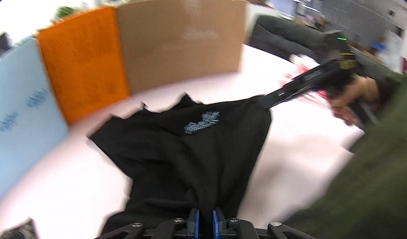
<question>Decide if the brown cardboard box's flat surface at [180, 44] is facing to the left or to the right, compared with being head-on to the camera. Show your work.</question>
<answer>Normal (right, down, forward): x=0.47, y=0.53, z=-0.70
Result: right</answer>
